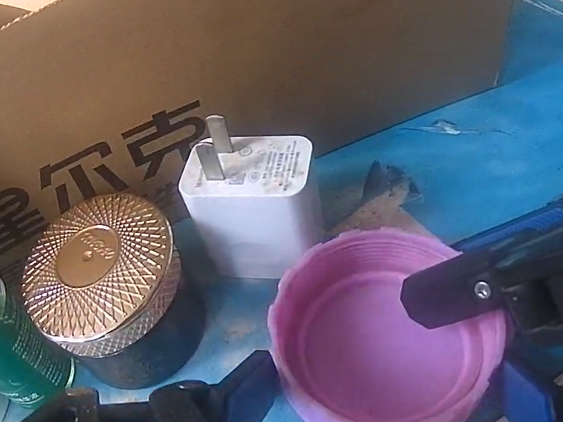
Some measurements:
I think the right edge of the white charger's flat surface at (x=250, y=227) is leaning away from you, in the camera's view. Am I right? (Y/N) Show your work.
Normal (right, down, forward): x=-0.16, y=0.75, z=-0.64
Result: N
